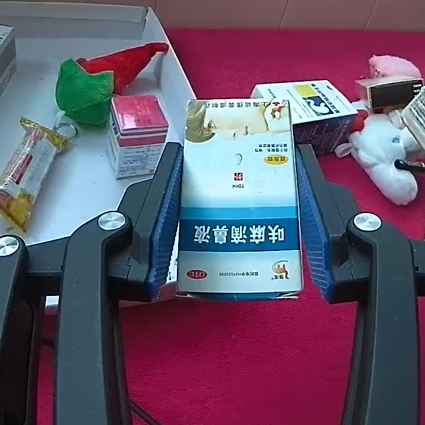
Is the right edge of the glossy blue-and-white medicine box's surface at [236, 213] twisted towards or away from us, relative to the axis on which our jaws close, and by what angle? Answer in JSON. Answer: {"direction": "towards", "degrees": 1}
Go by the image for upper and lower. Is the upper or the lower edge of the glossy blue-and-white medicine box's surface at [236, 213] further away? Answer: the upper edge
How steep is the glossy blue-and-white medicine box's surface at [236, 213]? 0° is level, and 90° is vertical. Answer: 28°
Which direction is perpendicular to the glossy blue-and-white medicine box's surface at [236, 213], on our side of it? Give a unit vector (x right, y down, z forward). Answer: [-0.07, -0.19, -0.98]
